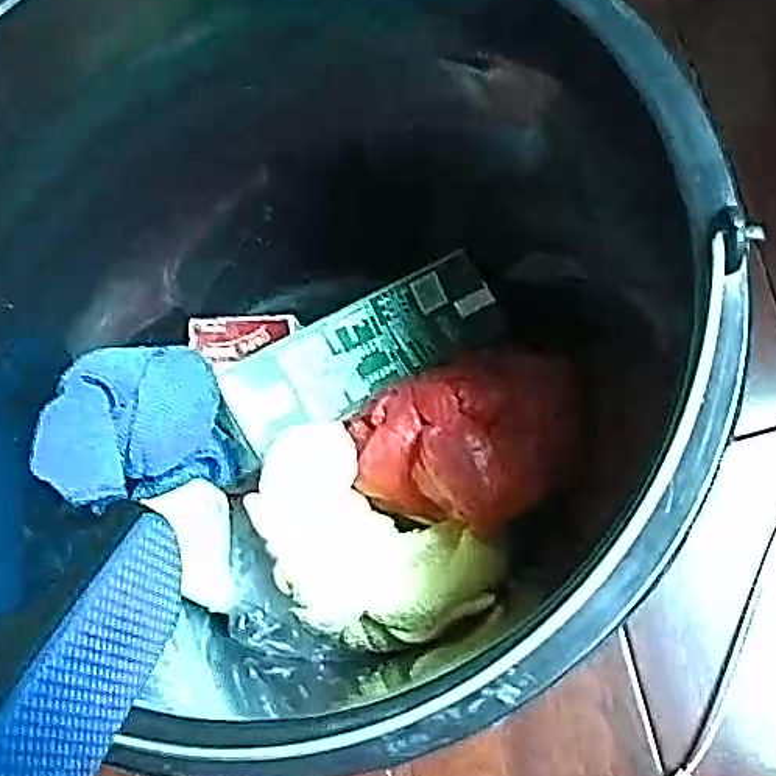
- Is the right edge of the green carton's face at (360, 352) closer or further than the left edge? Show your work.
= Normal (right, down, forward): (0.41, -0.21, -0.88)
Result: further
